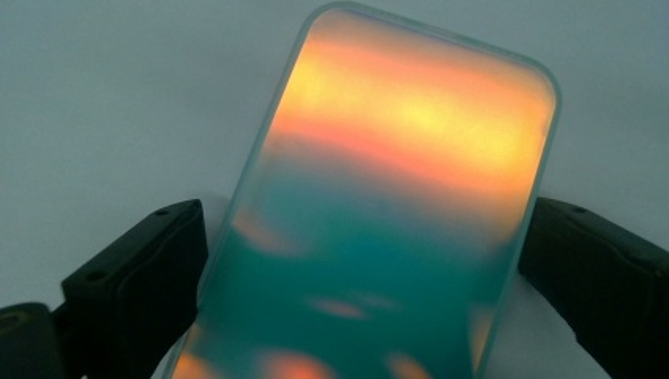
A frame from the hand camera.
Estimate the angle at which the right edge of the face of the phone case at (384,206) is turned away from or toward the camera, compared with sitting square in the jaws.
0 degrees
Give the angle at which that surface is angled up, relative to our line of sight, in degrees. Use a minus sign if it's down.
2
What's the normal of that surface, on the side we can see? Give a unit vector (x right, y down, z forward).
[0.01, -0.09, -1.00]
